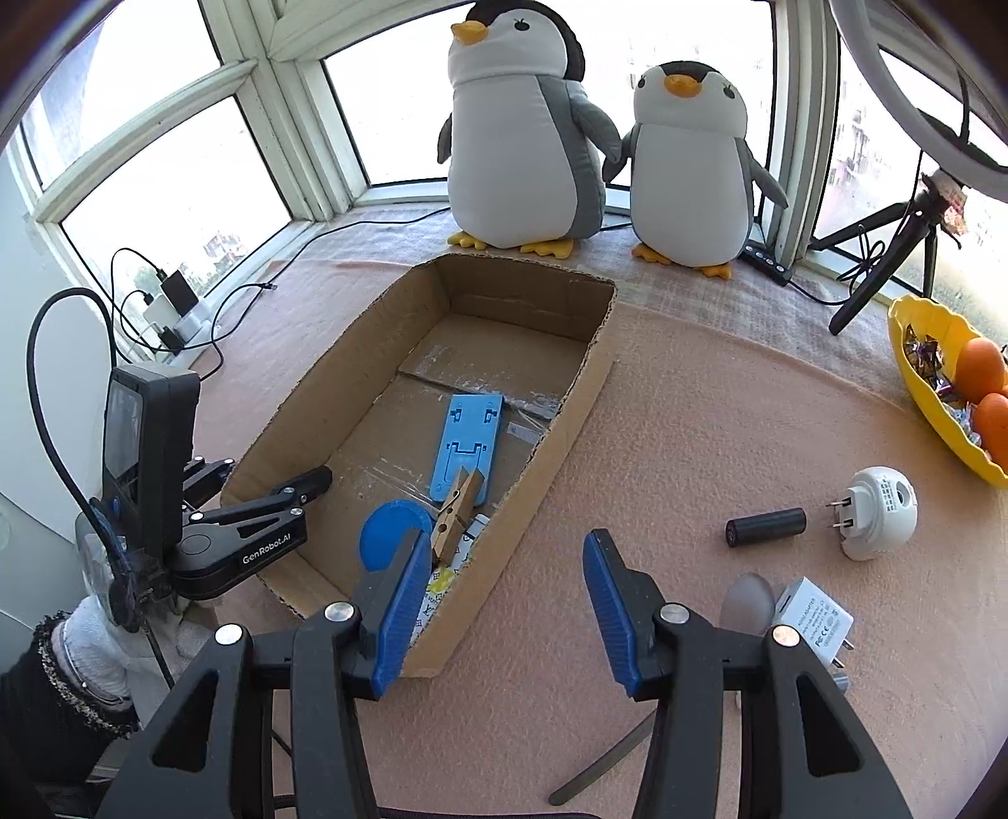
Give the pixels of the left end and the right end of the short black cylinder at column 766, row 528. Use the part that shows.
column 724, row 535 and column 807, row 519

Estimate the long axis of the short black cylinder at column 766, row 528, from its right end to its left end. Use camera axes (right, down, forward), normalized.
x=-0.98, y=0.10, z=0.15

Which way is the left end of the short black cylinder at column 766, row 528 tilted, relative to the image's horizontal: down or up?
Down.

